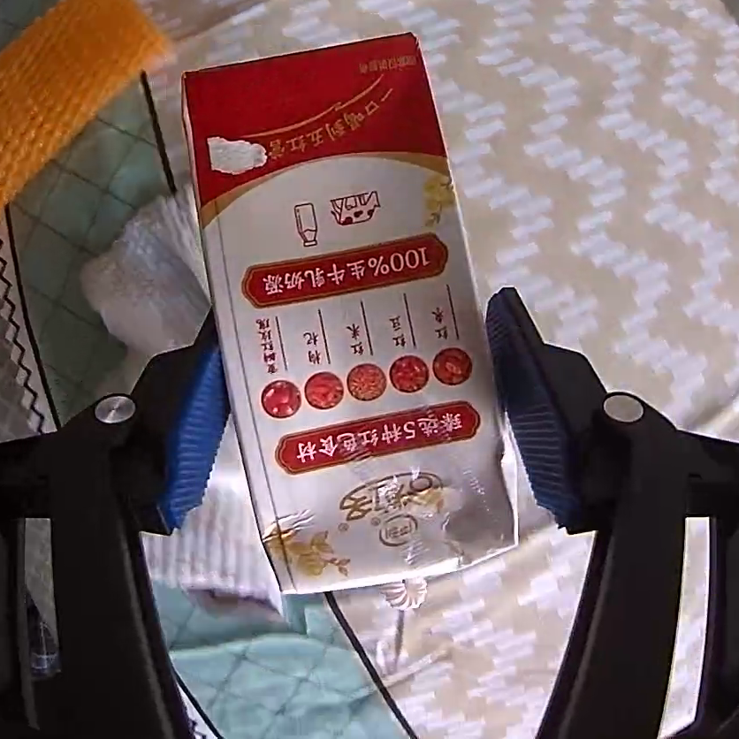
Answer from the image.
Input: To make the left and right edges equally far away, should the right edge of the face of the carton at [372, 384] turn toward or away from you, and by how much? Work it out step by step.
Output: Normal (right, down, forward): x=0.06, y=0.12, z=-0.99
Result: Turn it 4 degrees toward me
